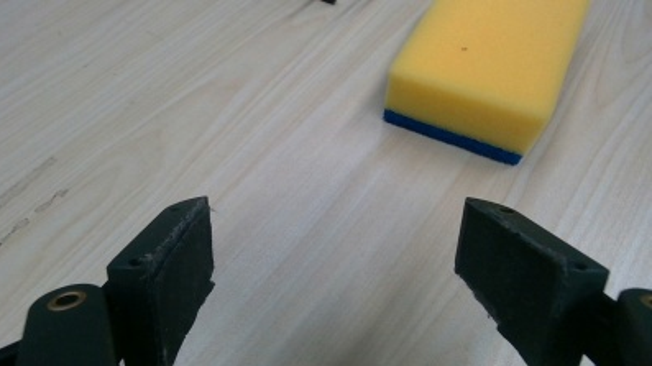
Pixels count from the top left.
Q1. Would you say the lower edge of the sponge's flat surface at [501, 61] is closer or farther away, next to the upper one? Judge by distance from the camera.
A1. Closer.

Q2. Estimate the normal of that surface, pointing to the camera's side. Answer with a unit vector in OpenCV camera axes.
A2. [-0.05, -0.51, -0.86]

